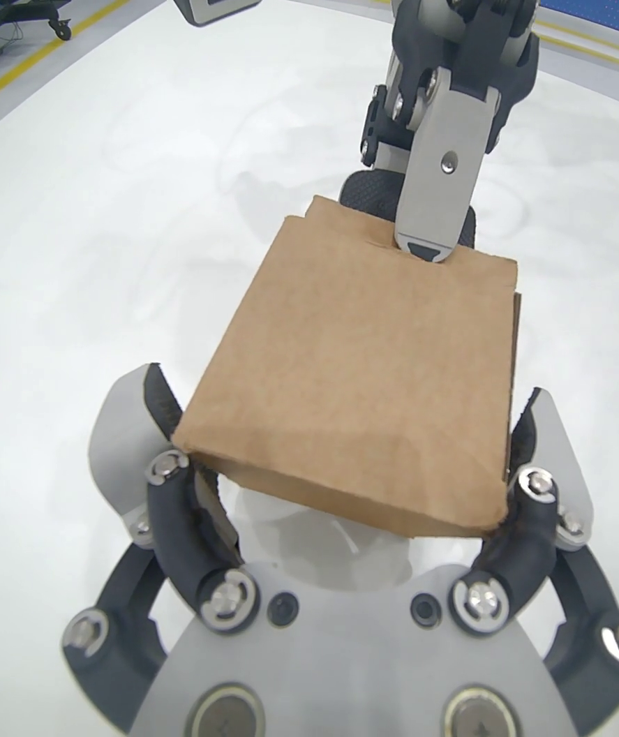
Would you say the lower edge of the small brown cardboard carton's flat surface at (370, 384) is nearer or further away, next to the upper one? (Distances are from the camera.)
nearer
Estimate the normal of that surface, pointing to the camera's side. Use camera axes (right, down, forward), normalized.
[-0.02, -0.48, -0.88]
